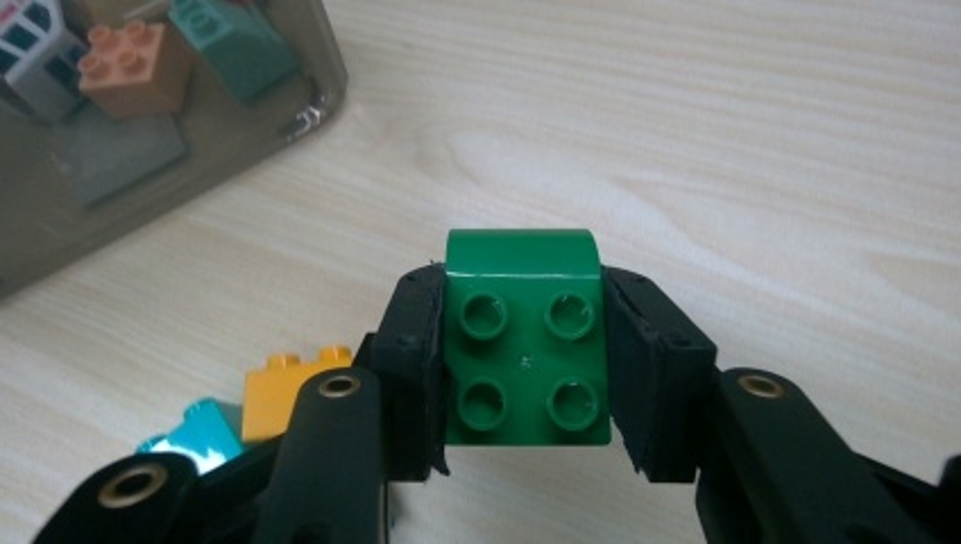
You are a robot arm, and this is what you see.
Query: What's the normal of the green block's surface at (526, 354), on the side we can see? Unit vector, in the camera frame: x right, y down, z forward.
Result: [0.01, -0.11, -0.99]
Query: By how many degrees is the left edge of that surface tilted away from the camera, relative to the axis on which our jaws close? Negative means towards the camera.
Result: 0
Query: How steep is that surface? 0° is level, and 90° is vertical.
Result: 17°
